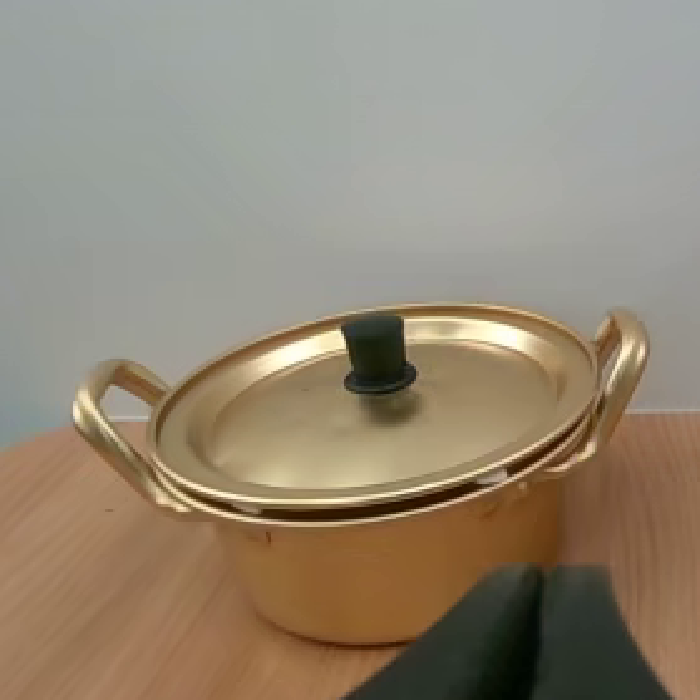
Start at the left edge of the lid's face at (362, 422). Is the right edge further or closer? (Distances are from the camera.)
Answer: Closer.
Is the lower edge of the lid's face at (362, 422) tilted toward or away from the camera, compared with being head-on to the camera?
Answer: Toward.
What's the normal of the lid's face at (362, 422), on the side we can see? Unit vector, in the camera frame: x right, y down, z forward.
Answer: (-0.16, -0.92, -0.36)
